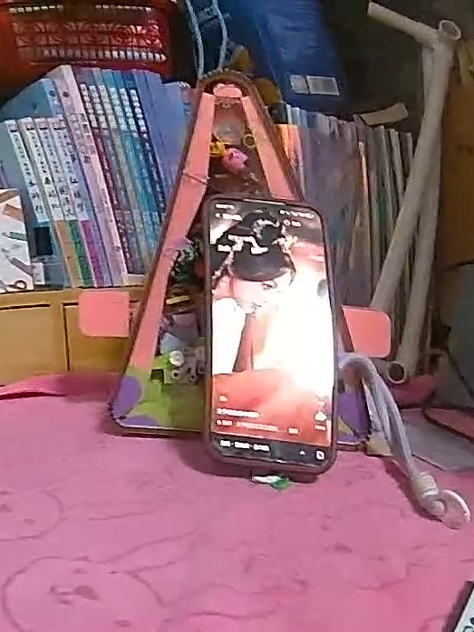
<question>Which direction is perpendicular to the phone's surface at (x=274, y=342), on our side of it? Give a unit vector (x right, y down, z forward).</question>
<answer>x=0.11, y=-0.34, z=-0.93</answer>
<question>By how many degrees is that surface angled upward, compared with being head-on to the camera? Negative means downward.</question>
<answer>18</answer>
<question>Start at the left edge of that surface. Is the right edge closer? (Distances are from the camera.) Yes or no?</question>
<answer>No</answer>
